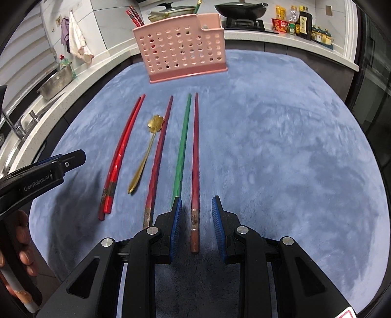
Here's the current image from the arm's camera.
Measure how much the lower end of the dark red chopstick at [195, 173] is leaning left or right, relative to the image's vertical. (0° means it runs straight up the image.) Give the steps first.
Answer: Ends: lower [194, 254]; upper [197, 93]
Result: 1 degree left
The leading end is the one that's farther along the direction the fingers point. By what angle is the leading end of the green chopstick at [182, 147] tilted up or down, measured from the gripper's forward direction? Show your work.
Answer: Ends: upper [190, 93]; lower [176, 201]
Axis, lower to upper (right, down, forward): [0.04, -0.80, 0.60]
Fingers: [0.01, -0.22, 0.98]
Result: 40 degrees up
